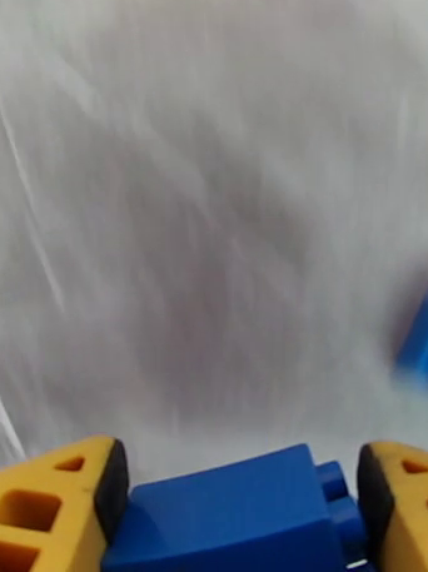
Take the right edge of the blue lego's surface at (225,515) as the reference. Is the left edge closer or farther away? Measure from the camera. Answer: farther away
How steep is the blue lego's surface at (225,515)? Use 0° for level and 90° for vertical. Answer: 74°
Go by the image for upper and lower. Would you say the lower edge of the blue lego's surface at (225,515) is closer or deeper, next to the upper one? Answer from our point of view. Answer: closer
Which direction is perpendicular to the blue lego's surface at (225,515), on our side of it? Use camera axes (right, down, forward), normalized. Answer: x=-0.27, y=-0.94, z=-0.21
